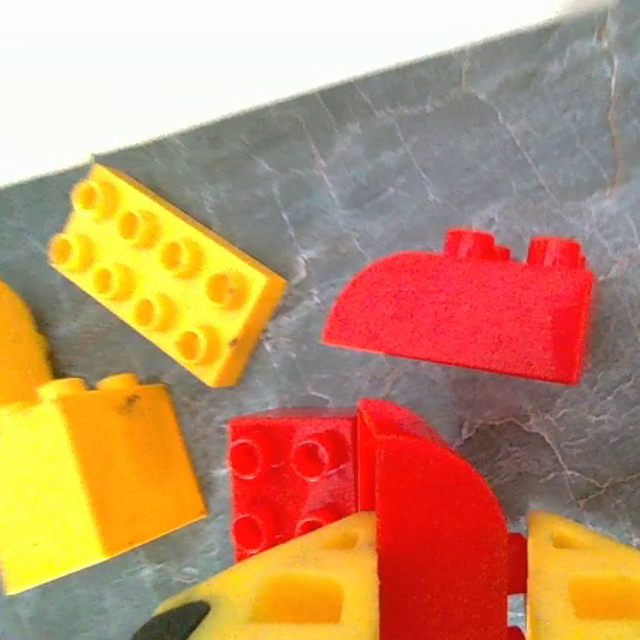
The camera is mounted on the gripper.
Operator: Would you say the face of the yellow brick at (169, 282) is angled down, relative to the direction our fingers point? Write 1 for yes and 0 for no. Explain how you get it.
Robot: Normal (right, down, forward): (-0.50, -0.03, -0.87)
Fingers: (0.22, -0.41, 0.88)
Result: 0
